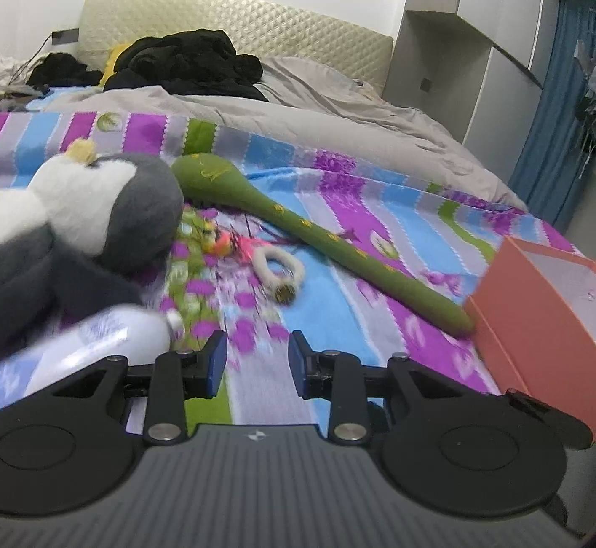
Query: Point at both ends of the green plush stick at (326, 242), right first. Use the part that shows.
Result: (471, 333) and (175, 159)
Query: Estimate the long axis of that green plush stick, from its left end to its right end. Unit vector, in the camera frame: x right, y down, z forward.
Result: [0.82, 0.52, -0.23]
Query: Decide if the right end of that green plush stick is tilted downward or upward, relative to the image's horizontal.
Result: Down.
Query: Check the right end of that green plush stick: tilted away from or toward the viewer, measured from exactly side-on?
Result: Toward.
